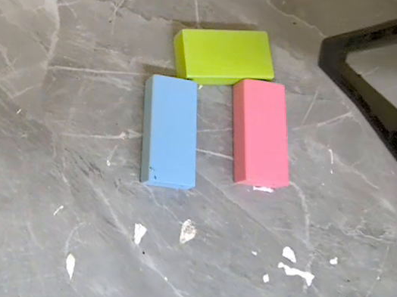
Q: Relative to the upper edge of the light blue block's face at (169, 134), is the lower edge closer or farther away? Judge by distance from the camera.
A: Closer
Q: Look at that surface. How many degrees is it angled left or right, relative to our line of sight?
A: 22° right
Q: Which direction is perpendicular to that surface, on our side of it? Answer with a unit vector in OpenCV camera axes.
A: [0.41, -0.21, -0.89]
